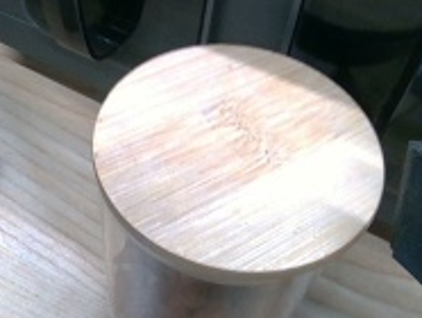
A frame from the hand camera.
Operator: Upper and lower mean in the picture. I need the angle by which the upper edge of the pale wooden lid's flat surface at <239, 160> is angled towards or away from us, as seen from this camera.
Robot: 37 deg away
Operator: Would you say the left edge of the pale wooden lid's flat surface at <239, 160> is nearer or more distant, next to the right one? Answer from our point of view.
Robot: nearer
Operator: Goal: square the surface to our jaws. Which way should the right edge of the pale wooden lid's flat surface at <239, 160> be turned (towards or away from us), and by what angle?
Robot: turn it 1 deg away from us
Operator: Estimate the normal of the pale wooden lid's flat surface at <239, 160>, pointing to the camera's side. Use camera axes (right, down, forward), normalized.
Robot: (0.09, -0.60, -0.80)
